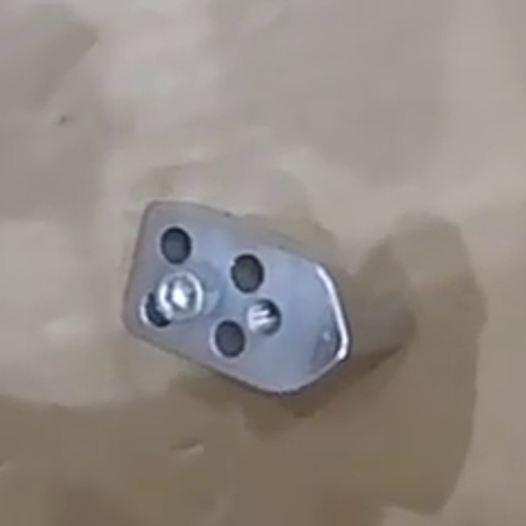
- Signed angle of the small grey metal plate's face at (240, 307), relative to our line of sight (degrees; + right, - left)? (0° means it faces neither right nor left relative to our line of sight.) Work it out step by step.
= Normal (right, down, forward): (-0.30, 0.13, -0.94)
Result: -19
